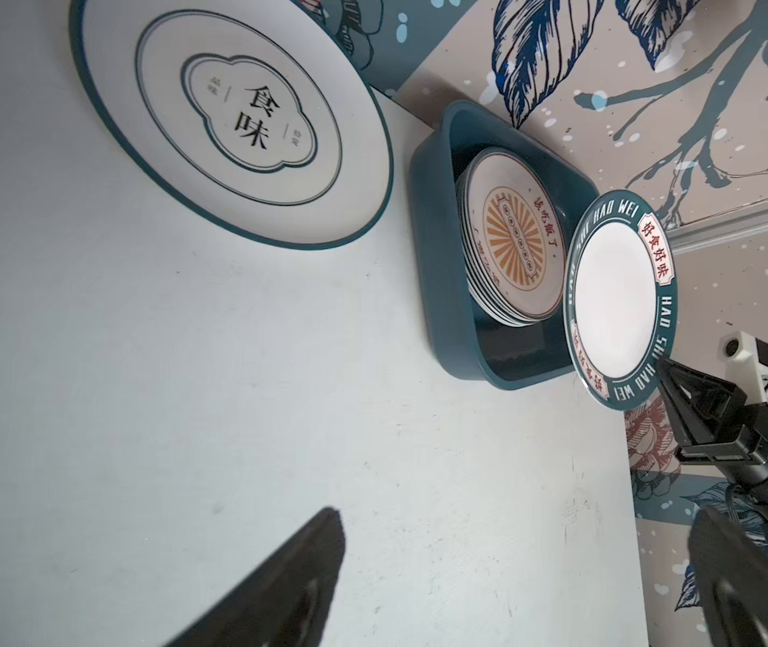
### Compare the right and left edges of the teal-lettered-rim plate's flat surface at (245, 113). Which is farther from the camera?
Right.

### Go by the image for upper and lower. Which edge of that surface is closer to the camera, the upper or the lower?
Lower.

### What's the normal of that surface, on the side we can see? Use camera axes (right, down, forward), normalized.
[0.56, -0.15, -0.81]

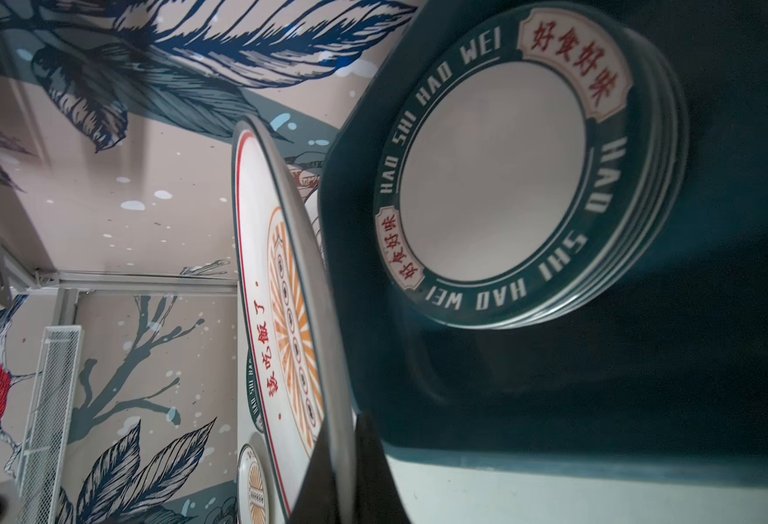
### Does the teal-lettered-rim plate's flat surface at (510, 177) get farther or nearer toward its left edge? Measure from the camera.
Farther.

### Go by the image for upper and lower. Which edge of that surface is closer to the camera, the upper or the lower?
Lower.

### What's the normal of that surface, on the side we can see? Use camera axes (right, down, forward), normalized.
[-0.76, -0.09, -0.64]

